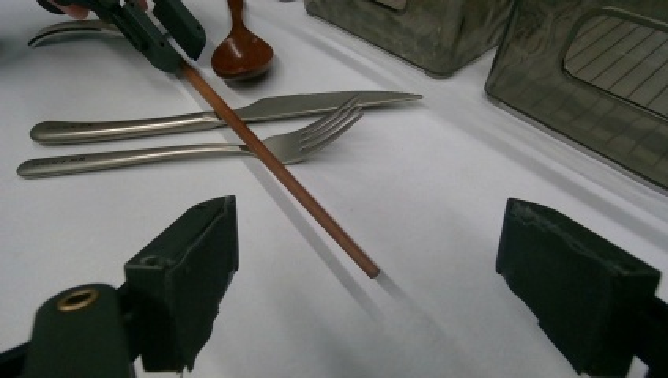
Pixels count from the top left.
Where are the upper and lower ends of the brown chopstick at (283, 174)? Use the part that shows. (180, 63) and (376, 275)
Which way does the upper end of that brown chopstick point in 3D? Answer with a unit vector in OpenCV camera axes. (-0.62, -0.62, 0.48)
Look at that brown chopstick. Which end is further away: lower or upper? Upper.
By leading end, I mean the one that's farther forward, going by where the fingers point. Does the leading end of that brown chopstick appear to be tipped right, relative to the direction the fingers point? No.
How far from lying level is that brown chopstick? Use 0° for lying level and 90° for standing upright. 3°.
